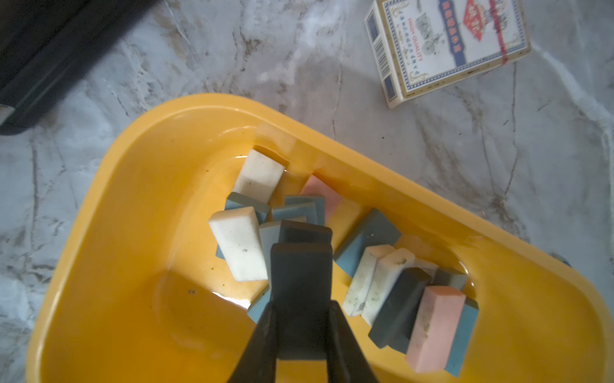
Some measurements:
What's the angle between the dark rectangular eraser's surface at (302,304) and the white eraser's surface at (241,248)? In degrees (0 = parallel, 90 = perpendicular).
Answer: 18°.
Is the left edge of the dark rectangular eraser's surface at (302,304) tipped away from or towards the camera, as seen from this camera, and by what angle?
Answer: 0°.
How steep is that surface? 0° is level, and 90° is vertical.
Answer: 5°.
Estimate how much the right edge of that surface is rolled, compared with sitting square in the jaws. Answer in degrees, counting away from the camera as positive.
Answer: 1
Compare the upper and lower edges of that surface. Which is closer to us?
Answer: Upper.
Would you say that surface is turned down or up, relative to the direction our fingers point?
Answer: Up.
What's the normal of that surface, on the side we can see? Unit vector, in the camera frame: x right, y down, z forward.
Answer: (0.03, 0.14, -0.99)
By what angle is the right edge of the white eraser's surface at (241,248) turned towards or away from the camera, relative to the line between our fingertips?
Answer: Towards by 6°.
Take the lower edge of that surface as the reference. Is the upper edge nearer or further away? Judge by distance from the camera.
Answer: Nearer.
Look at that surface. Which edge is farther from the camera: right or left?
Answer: Left.
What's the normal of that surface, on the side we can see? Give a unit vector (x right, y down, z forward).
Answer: (-0.09, 0.42, -0.90)
